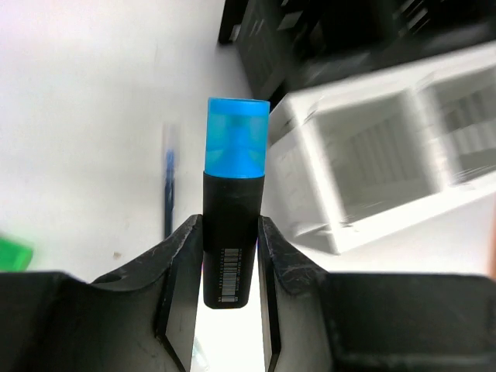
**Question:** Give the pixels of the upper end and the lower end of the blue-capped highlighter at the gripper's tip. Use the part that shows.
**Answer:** <242, 99> and <221, 308>

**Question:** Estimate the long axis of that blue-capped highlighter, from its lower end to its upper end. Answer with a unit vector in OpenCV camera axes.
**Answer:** [0.11, -0.94, -0.31]

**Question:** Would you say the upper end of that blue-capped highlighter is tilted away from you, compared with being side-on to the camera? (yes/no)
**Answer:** no

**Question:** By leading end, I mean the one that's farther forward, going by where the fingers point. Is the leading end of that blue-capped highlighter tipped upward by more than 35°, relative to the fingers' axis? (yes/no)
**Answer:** yes

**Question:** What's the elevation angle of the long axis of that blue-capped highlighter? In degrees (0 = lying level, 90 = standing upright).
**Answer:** 24°

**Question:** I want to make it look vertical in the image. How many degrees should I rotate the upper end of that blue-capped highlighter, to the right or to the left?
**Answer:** turn it to the left by 6°

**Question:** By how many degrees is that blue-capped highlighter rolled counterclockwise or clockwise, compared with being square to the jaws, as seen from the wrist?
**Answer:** clockwise by 7°

